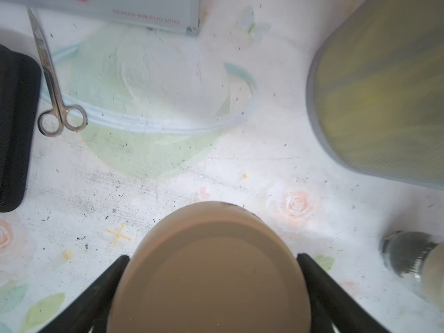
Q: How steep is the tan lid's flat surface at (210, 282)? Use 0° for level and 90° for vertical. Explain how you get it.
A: Normal (right, down, forward): [0.13, -0.03, -0.99]
Up: [0.15, 0.06, -0.99]
Result: 5°.
